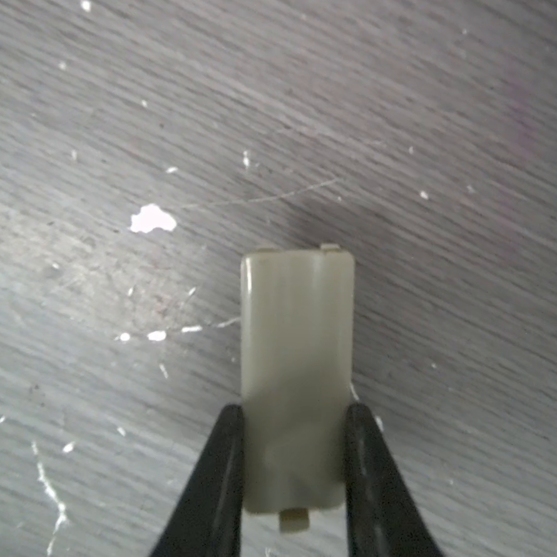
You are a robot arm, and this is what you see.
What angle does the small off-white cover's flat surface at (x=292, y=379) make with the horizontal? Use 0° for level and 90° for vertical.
8 degrees
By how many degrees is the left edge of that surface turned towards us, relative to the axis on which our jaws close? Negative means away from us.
2
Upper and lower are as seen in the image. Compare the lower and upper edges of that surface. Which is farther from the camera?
The lower edge
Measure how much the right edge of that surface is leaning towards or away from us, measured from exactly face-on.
Away from us by 2 degrees
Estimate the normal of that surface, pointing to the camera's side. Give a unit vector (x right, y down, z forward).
(0.00, 0.19, -0.98)
